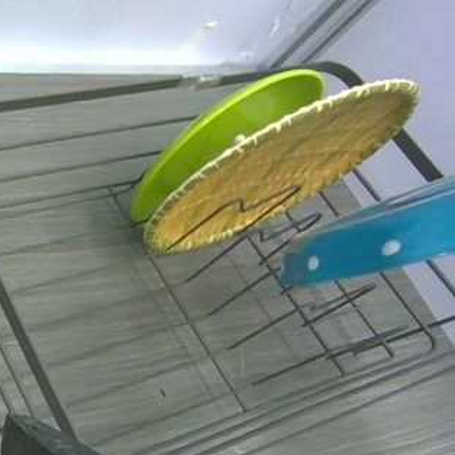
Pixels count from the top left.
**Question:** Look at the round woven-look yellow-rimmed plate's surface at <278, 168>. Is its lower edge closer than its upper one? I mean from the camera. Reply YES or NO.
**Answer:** NO

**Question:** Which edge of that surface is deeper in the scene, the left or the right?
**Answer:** Right

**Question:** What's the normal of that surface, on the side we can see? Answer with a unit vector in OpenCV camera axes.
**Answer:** (0.50, 0.82, -0.29)

